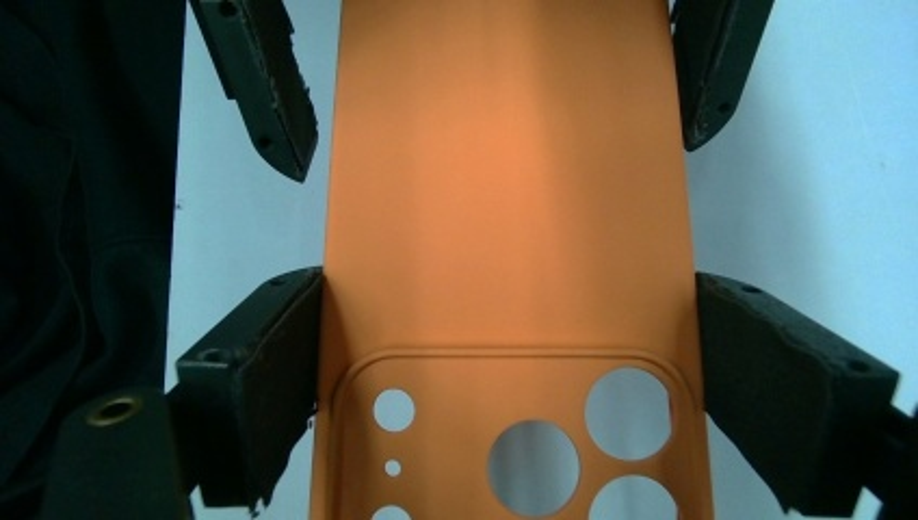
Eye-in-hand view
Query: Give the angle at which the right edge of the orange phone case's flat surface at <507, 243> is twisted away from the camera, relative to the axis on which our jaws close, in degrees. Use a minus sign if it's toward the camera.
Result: -1
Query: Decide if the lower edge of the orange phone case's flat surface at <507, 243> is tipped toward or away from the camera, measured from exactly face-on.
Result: toward
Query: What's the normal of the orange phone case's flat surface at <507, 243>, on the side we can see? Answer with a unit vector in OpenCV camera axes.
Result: [-0.01, -0.22, -0.98]
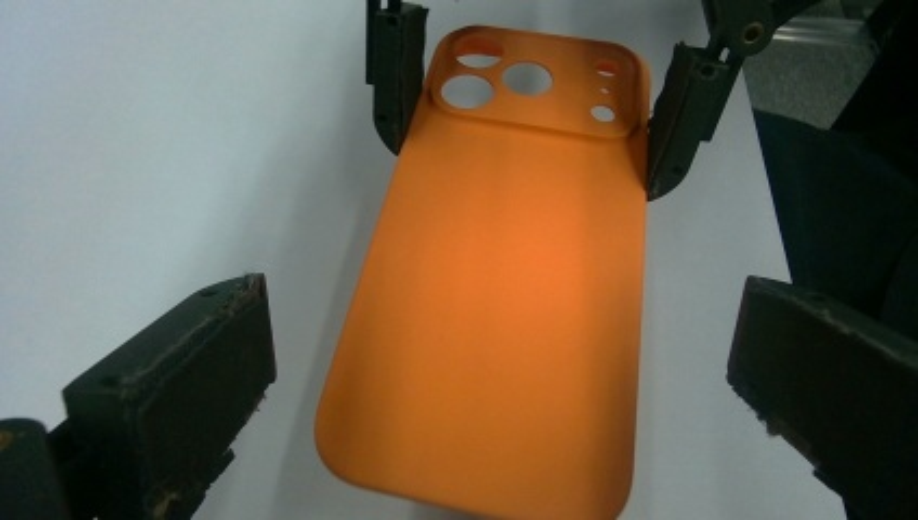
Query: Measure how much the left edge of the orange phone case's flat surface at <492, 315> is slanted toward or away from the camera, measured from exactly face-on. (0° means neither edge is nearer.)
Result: 4 deg toward
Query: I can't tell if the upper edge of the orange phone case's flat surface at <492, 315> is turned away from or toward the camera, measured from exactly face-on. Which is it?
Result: away
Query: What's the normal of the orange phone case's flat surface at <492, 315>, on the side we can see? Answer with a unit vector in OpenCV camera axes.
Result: [0.00, -0.42, -0.91]
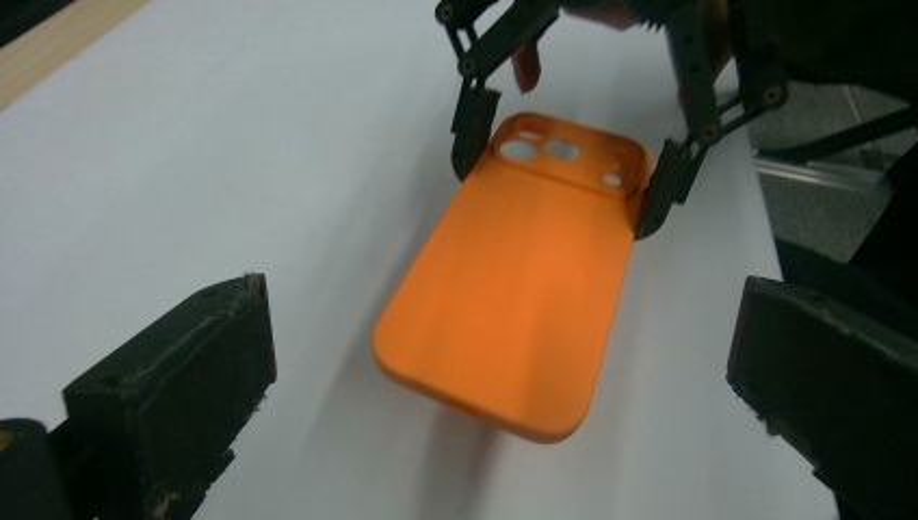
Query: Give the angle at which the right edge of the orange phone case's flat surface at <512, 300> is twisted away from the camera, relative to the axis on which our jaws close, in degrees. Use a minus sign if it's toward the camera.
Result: 2
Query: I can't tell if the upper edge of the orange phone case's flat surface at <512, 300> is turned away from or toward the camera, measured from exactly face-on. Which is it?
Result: away
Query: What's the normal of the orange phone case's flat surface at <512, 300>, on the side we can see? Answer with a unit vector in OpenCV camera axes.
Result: [0.04, -0.60, -0.80]
